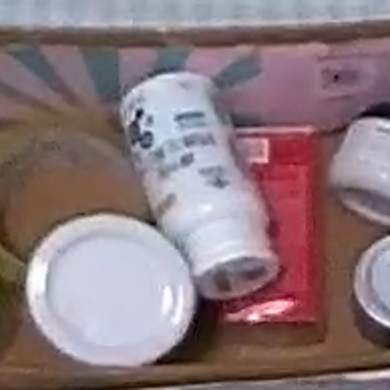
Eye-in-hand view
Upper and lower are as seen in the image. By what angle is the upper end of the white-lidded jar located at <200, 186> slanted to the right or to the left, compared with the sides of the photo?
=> Left by 21 degrees
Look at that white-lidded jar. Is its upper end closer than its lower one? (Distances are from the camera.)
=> No
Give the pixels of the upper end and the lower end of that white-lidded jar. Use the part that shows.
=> <158, 73> and <245, 297>
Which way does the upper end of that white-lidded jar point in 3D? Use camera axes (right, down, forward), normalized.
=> x=-0.28, y=-0.82, z=0.50
